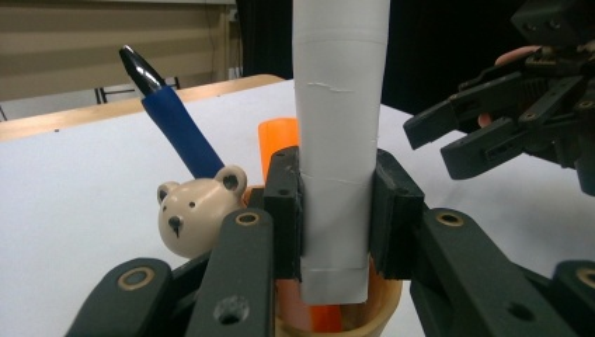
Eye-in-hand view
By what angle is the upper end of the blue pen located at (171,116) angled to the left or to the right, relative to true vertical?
To the left by 30°
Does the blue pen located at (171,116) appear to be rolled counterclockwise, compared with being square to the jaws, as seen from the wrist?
Yes
